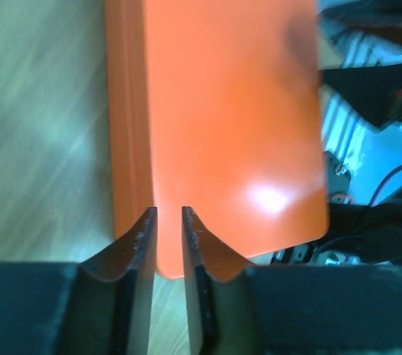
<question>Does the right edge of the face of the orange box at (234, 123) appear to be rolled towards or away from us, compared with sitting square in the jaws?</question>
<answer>Away from us</answer>
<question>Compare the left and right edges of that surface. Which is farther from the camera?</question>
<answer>The right edge</answer>
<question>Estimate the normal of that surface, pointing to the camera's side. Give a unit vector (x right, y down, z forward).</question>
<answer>(0.58, -0.02, -0.81)</answer>
